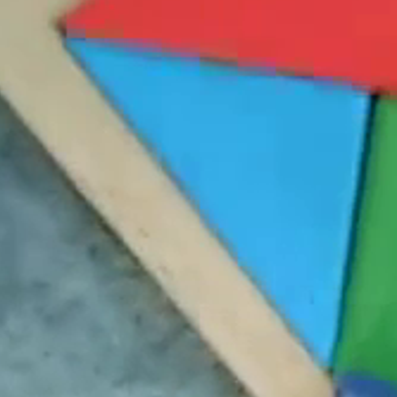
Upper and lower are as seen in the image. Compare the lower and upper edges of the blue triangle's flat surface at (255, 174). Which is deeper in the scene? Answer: Lower
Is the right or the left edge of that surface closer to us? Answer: Right
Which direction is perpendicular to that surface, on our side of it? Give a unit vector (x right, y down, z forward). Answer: [-0.29, 0.22, -0.93]
